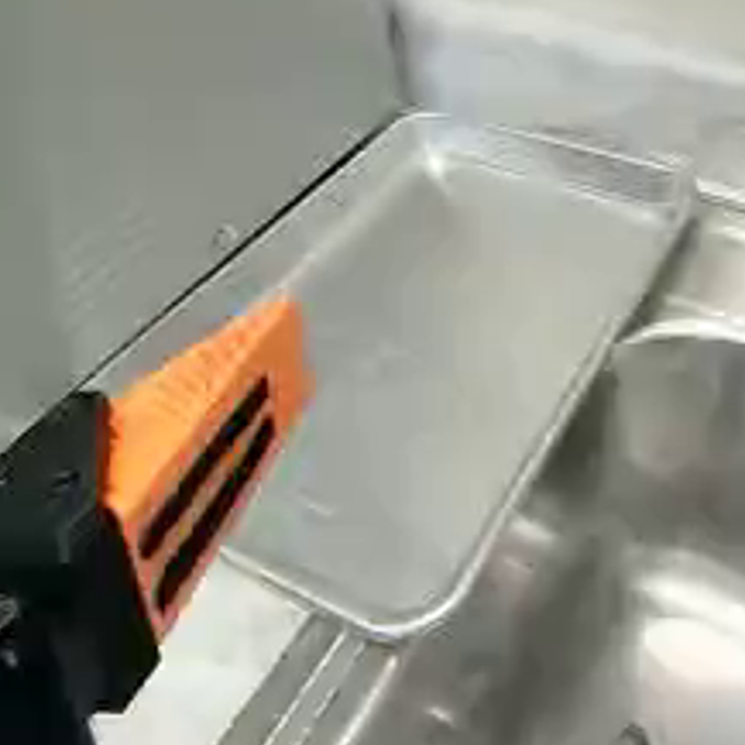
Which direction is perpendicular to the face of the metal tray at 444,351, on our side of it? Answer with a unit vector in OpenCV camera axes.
(-0.20, -0.65, -0.73)

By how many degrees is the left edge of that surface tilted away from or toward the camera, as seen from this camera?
Away from the camera by 11°.

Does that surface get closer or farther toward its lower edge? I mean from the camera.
Closer.

